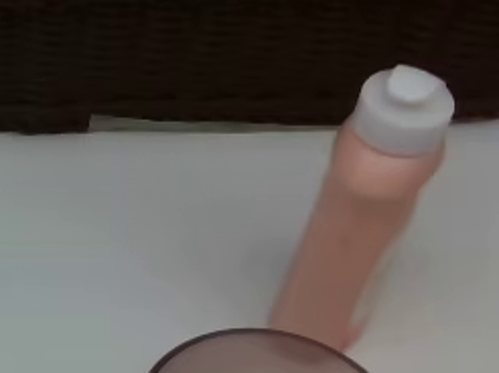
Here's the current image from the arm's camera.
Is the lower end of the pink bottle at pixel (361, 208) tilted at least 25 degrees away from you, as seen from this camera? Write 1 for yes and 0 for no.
1
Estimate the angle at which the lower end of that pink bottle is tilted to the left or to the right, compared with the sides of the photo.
Left by 24 degrees.
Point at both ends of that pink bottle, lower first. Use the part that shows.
(303, 338) and (423, 70)
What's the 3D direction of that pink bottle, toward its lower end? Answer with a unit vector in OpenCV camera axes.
x=-0.21, y=0.71, z=0.67
